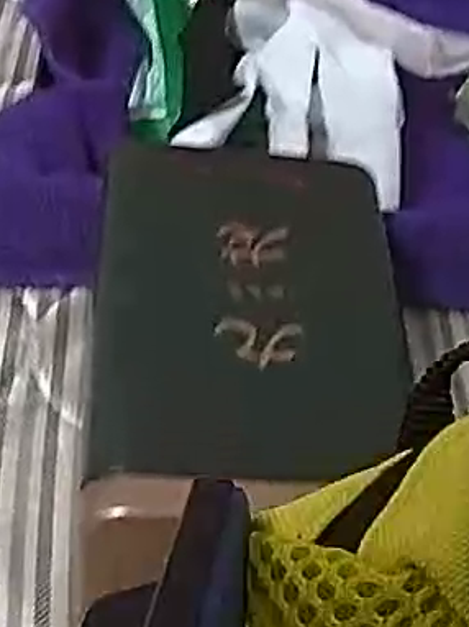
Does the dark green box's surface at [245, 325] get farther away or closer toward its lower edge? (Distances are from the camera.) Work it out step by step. Normal (right, down, forward): (0.12, -0.64, -0.75)
Result: closer
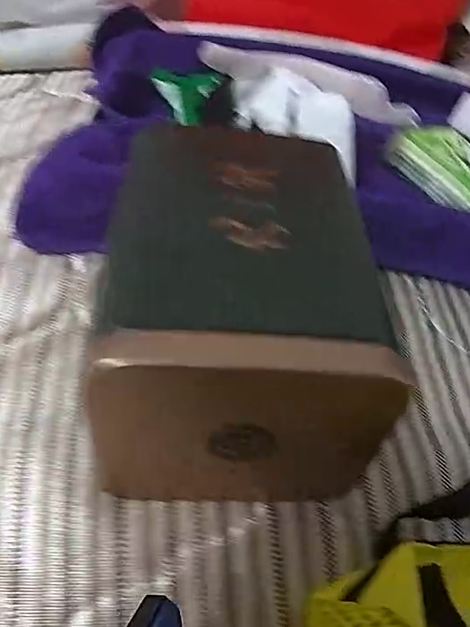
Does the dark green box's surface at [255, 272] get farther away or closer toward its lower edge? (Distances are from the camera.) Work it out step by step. Normal (right, down, forward): (0.11, -0.70, -0.70)
Result: closer
